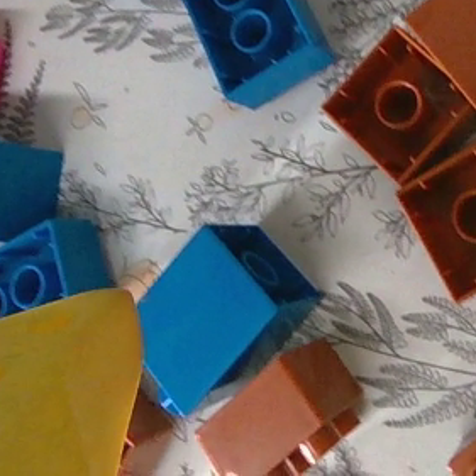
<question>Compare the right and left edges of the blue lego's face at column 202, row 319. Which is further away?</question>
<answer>Left</answer>
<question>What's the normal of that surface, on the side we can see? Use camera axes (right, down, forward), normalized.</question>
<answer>(-0.48, -0.01, -0.87)</answer>
